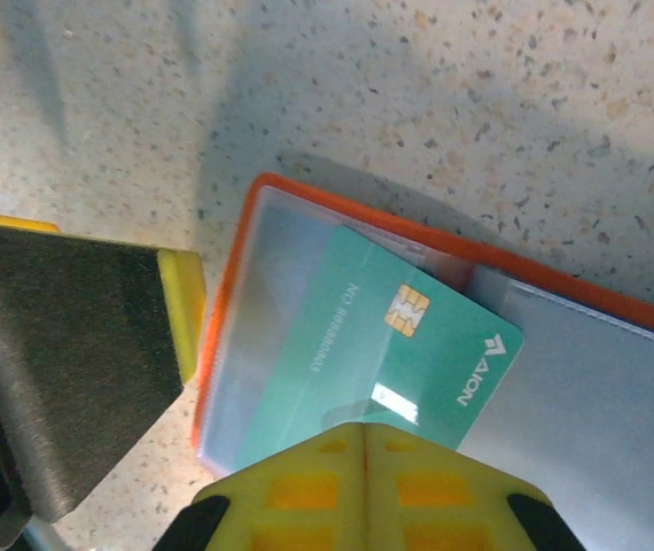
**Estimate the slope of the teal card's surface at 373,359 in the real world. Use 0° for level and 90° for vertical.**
1 degree

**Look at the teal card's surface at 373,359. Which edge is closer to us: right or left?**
the right edge

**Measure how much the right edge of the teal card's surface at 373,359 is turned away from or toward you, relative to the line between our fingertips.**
toward me by 31 degrees

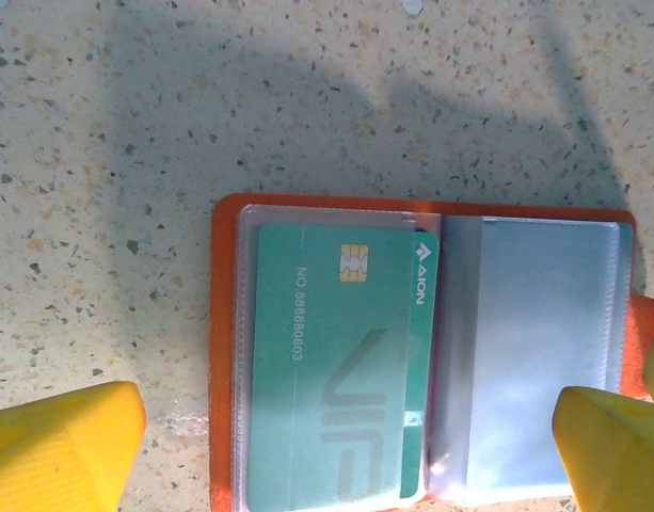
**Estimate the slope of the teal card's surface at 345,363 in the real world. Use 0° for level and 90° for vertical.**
1 degree

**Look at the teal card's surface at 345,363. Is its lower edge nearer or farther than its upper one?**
farther

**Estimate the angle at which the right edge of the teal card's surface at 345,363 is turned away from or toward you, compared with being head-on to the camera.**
away from me by 12 degrees

